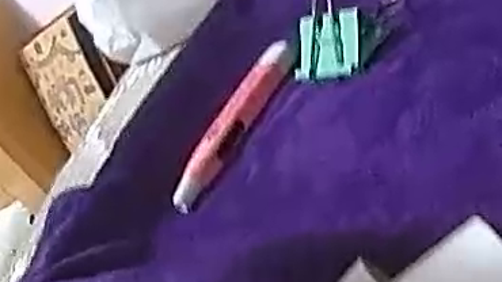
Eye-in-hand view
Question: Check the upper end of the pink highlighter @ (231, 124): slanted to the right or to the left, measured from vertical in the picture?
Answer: Right.

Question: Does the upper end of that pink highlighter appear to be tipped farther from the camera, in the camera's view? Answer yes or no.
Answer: Yes.

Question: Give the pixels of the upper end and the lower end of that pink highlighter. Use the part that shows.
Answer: (289, 43) and (176, 209)

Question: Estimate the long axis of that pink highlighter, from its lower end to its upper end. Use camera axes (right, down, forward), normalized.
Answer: x=0.52, y=-0.76, z=0.39

